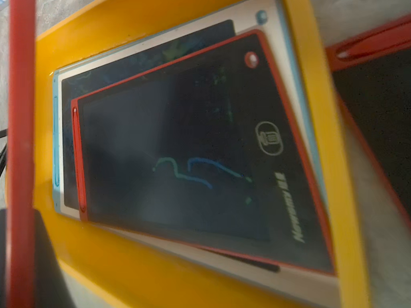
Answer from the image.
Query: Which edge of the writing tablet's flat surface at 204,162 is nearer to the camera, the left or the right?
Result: Right.
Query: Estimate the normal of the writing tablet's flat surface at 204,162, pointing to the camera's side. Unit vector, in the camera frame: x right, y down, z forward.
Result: x=-0.48, y=0.03, z=-0.87
